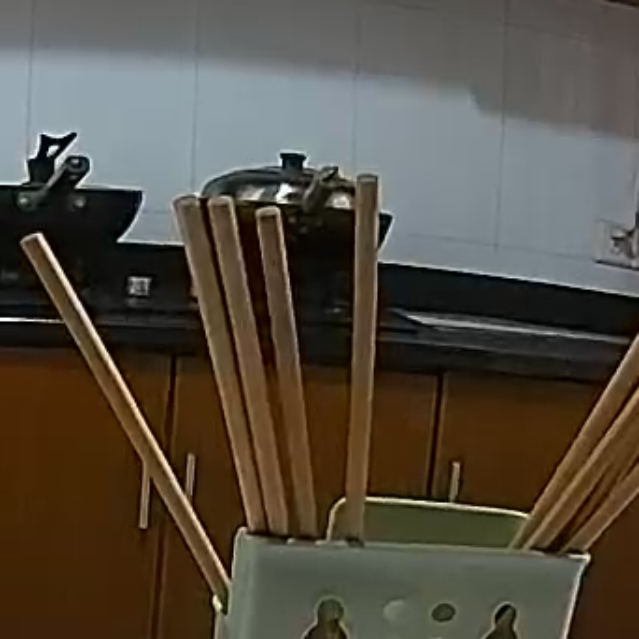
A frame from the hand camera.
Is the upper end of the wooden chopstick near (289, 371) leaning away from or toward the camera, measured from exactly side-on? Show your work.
Ends: upper (267, 206); lower (307, 537)
Axis, lower to upper (right, down, forward): (-0.08, -0.89, -0.44)
Result: Toward.
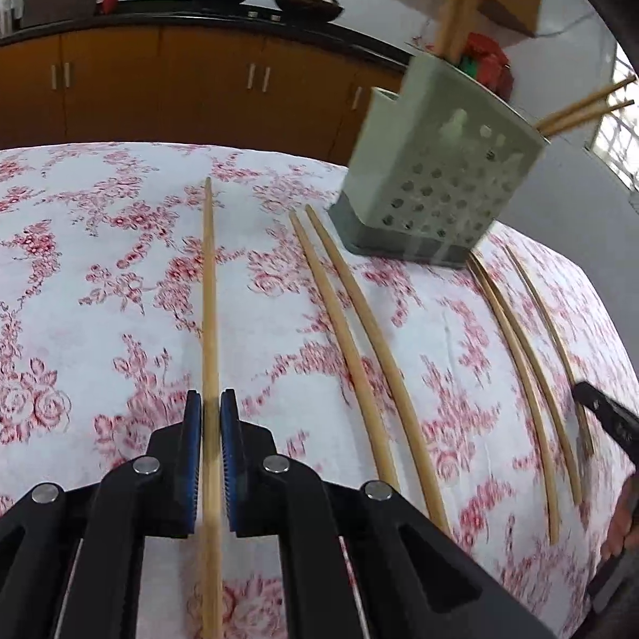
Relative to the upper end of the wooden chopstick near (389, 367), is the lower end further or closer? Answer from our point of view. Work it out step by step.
Ends: lower (442, 537); upper (306, 206)
Axis, upper to lower (right, down, forward): (0.33, 0.80, -0.50)
Result: Closer.
